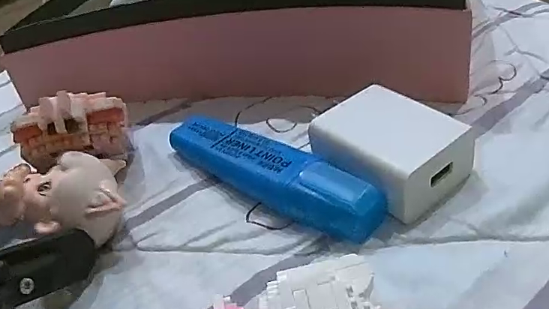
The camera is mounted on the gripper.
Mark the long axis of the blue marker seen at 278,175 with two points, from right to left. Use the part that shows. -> 381,226 and 174,125
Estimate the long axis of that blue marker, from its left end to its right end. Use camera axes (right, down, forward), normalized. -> (0.69, 0.31, -0.66)
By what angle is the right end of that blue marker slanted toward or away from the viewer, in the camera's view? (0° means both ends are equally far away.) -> toward by 43 deg
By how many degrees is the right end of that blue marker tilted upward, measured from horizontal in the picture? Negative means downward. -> -26
